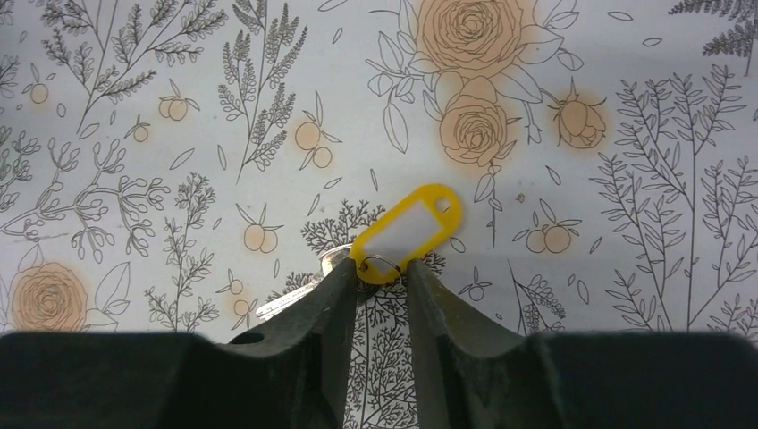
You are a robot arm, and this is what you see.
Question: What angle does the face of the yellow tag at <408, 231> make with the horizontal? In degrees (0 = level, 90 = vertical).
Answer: 2 degrees.

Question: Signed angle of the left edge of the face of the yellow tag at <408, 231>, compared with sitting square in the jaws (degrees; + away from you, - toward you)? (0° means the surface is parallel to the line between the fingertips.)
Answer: 7

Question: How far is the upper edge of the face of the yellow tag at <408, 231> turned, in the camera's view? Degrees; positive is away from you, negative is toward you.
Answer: 0

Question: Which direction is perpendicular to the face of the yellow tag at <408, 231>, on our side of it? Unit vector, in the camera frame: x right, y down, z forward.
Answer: x=-0.14, y=-0.05, z=-0.99

